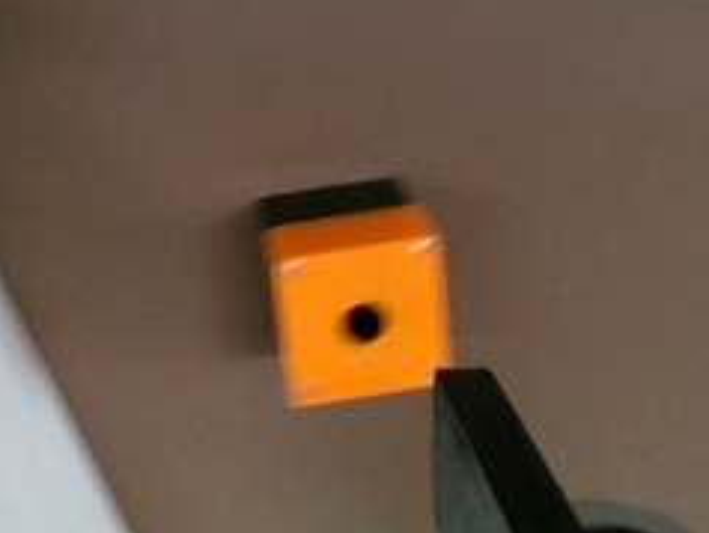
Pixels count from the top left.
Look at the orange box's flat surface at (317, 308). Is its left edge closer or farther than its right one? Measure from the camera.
closer

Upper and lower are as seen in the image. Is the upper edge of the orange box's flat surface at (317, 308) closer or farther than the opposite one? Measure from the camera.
closer

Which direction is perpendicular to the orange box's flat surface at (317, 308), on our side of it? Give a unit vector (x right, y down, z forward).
[0.19, 0.50, -0.85]

